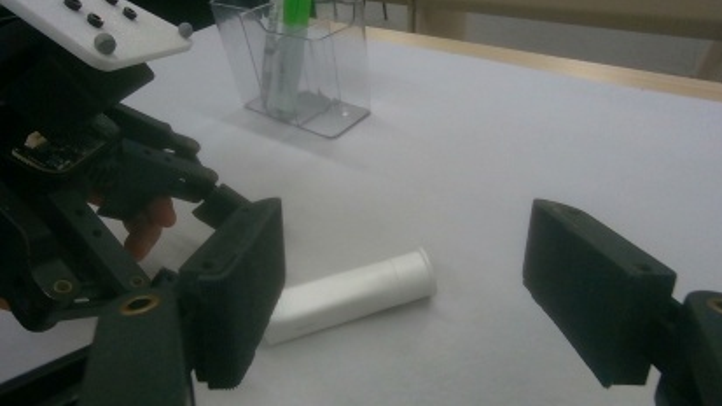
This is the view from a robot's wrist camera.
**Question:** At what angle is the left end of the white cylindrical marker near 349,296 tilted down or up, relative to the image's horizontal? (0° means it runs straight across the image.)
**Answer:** 17° down.

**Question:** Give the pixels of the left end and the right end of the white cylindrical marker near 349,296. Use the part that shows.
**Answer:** 261,322 and 433,271

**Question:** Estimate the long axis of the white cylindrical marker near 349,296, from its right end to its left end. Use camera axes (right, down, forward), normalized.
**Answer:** [-0.96, 0.25, -0.11]

